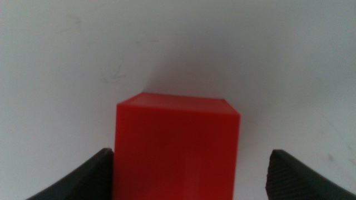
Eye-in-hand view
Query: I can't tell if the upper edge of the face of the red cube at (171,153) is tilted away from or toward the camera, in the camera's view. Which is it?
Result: Toward
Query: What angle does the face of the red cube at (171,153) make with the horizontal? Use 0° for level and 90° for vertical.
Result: 3 degrees
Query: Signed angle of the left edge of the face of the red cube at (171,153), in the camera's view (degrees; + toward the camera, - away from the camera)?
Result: -2
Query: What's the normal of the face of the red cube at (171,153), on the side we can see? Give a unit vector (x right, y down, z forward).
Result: (0.00, 0.11, -0.99)
